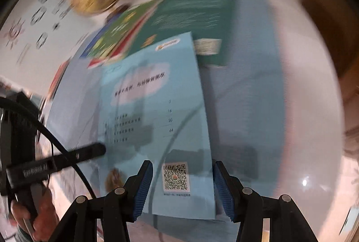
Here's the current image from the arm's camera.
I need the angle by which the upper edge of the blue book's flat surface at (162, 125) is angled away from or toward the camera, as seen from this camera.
away by 12 degrees
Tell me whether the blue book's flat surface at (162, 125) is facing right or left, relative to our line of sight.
left
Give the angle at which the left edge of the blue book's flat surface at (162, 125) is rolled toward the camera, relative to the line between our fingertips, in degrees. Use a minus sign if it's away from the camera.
-22
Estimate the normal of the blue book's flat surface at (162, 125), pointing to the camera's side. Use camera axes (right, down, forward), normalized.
(-0.38, -0.21, -0.90)
